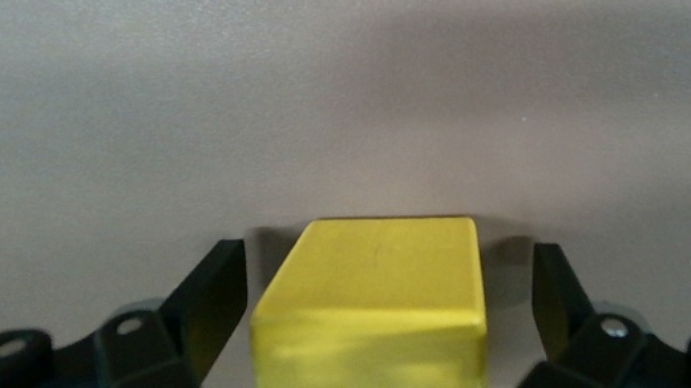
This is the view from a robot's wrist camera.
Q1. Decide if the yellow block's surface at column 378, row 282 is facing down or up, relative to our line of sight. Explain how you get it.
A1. Normal (right, down, forward): (-0.08, -0.93, -0.37)
Result: up

